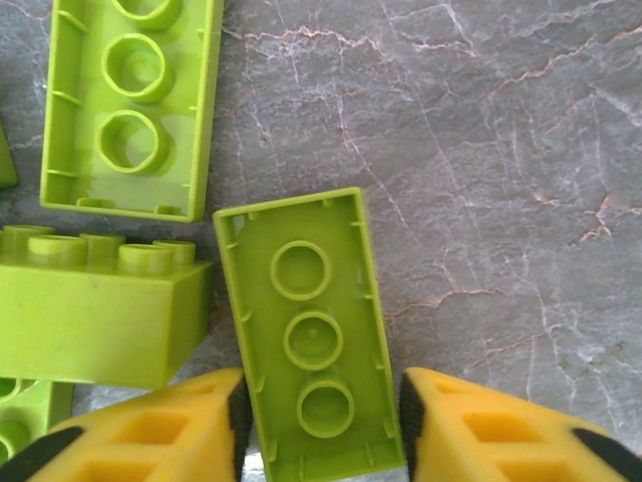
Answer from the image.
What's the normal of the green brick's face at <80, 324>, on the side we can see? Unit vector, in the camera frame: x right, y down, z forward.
x=0.05, y=0.05, z=-1.00
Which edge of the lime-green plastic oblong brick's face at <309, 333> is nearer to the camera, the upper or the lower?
upper
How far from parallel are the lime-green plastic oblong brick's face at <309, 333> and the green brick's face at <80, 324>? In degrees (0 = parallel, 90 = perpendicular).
4°
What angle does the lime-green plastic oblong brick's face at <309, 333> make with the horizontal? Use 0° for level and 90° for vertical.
3°
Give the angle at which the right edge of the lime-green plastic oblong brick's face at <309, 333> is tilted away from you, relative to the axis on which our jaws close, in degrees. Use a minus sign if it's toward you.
2
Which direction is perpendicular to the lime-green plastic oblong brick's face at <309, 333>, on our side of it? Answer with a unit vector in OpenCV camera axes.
x=0.03, y=0.11, z=-0.99
